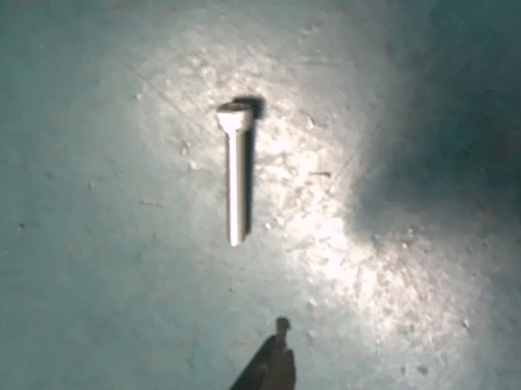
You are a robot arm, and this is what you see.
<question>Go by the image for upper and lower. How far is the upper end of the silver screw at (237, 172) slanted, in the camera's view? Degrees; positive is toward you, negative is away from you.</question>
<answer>26</answer>
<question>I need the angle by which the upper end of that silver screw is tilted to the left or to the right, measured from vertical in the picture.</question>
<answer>to the left by 1 degree</answer>
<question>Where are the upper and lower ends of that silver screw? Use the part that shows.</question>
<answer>(236, 101) and (238, 245)</answer>
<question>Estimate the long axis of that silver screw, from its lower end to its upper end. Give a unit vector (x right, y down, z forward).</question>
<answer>x=-0.03, y=-0.88, z=-0.47</answer>
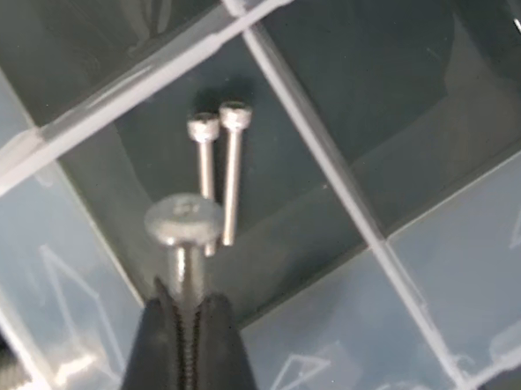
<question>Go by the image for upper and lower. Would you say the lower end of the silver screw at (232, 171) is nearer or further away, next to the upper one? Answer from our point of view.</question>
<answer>further away</answer>
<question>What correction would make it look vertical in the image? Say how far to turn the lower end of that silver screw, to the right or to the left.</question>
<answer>turn it to the right by 3 degrees</answer>
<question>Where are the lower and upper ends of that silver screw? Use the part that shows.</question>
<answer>(228, 246) and (236, 101)</answer>
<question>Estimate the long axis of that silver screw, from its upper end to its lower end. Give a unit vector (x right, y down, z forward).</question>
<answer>x=-0.08, y=0.92, z=0.38</answer>
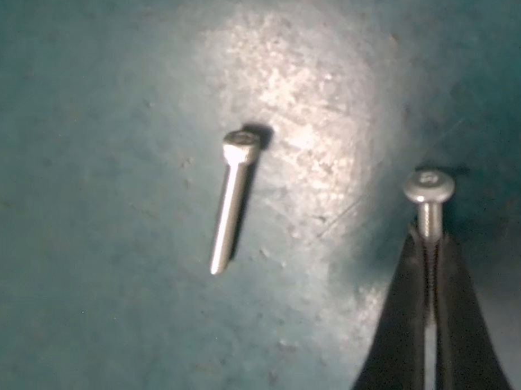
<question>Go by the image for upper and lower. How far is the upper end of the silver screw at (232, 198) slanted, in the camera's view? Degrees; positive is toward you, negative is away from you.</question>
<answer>37</answer>
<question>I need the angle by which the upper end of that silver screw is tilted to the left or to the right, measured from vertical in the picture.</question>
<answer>to the right by 12 degrees</answer>
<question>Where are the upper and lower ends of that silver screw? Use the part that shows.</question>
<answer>(246, 130) and (216, 274)</answer>
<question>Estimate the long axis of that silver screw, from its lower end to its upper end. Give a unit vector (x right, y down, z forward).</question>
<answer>x=0.14, y=-0.80, z=-0.58</answer>
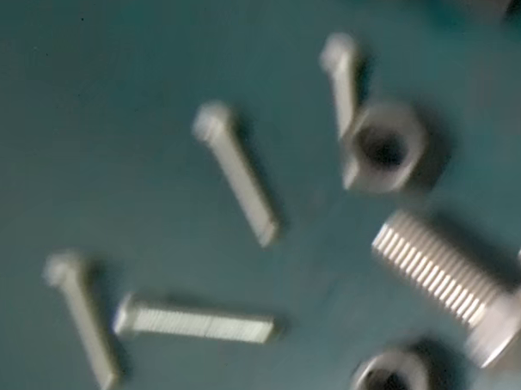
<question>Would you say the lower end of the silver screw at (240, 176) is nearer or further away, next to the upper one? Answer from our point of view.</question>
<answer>nearer</answer>
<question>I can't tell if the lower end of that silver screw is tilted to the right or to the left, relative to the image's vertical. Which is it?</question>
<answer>to the right</answer>
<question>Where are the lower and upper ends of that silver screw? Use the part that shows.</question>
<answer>(275, 243) and (203, 102)</answer>
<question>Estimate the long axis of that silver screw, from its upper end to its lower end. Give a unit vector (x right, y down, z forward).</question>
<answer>x=0.30, y=0.86, z=-0.42</answer>
